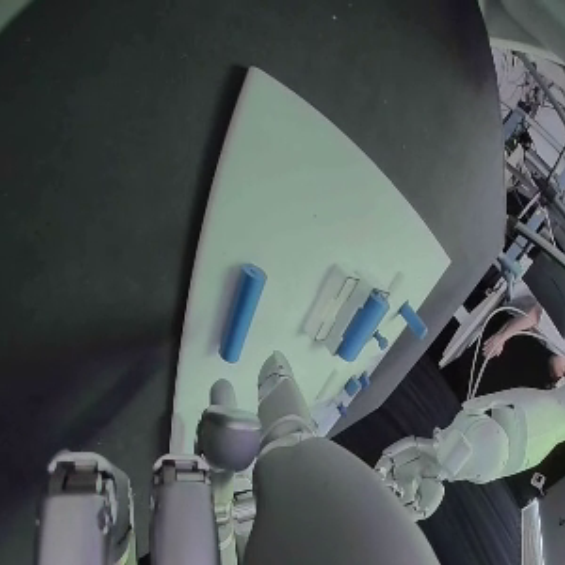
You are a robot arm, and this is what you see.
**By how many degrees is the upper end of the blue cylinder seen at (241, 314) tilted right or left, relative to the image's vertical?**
18 degrees right

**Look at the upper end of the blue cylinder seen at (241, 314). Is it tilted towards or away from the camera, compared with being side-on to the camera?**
towards

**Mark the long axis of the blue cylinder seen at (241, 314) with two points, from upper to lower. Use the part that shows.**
(257, 267) and (226, 361)

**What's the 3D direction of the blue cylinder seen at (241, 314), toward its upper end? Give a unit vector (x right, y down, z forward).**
[0.42, -0.83, -0.37]

